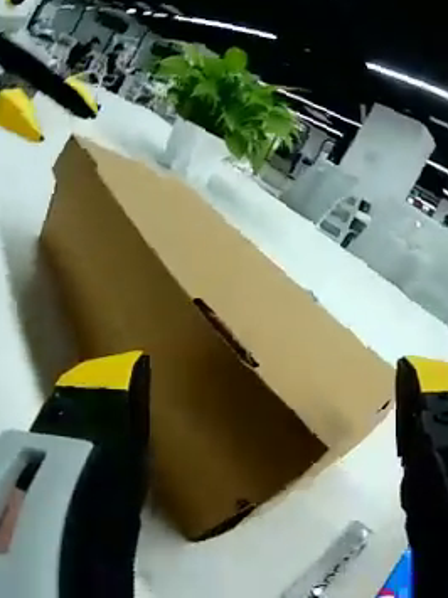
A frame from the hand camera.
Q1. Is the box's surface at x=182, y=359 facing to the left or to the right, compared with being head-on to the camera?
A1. To the left.

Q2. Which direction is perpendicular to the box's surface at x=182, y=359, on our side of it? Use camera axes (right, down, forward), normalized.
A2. x=-0.68, y=0.00, z=-0.74

